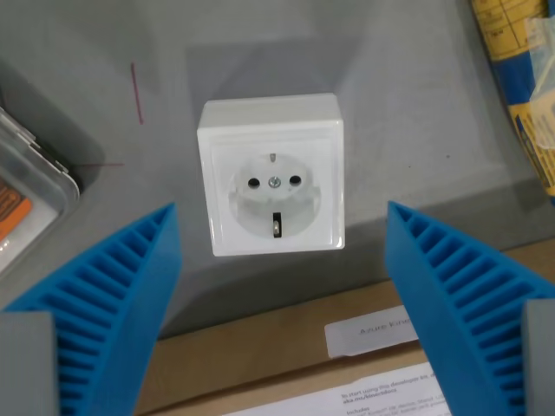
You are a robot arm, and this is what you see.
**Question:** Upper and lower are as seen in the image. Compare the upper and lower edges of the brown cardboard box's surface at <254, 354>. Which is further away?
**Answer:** Upper

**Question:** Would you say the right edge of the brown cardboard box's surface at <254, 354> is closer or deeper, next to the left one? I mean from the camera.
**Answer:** Closer

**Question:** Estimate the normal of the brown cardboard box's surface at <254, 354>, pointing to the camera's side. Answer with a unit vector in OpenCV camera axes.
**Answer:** [-0.30, -0.89, -0.35]

